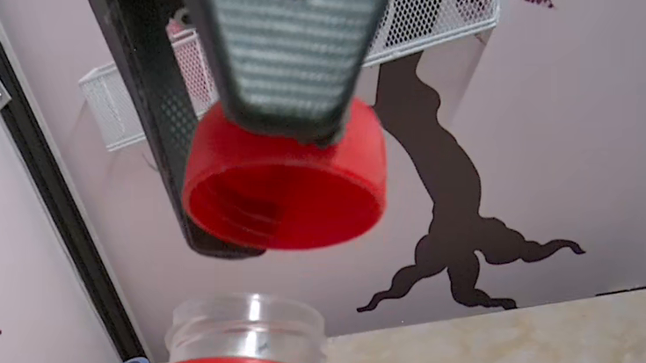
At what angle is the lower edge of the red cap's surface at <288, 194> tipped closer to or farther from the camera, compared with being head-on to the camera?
farther by 62°
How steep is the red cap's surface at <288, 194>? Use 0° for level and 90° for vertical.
49°
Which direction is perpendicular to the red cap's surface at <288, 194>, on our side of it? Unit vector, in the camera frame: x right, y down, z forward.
(-0.05, 0.87, -0.49)
